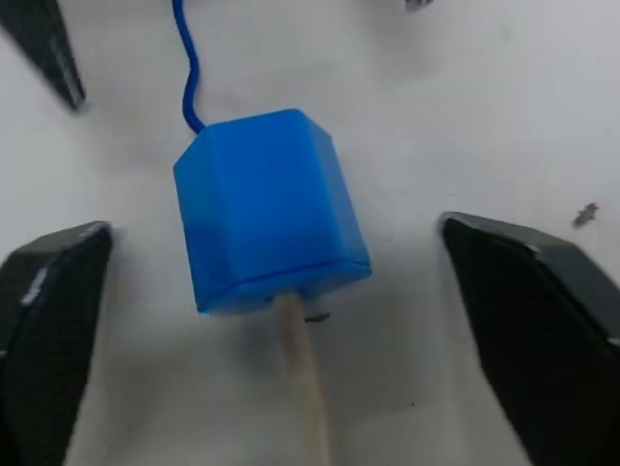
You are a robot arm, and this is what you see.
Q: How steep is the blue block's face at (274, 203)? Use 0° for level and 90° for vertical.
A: 5°
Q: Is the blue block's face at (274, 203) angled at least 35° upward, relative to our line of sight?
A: no
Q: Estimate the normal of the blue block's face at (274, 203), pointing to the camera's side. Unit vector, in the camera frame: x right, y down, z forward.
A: (0.02, -0.33, -0.94)
